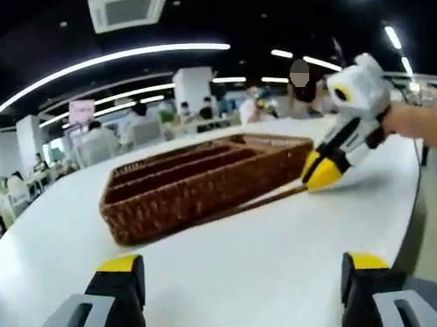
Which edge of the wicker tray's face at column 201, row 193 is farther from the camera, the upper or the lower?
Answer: the lower edge
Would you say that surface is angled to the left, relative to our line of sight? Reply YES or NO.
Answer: NO
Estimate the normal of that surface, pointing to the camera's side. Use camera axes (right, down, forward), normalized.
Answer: (0.45, 0.13, -0.88)
